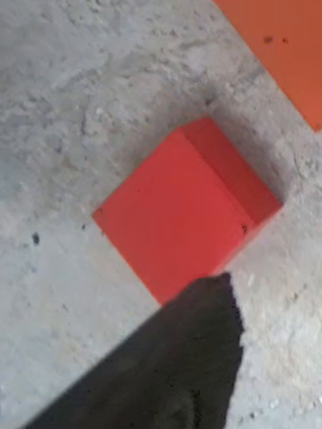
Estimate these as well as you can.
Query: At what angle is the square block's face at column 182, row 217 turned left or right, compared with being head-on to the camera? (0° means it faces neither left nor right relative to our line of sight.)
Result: 33 degrees left
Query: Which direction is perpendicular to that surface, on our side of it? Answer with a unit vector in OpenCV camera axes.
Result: (-0.54, 0.25, -0.80)
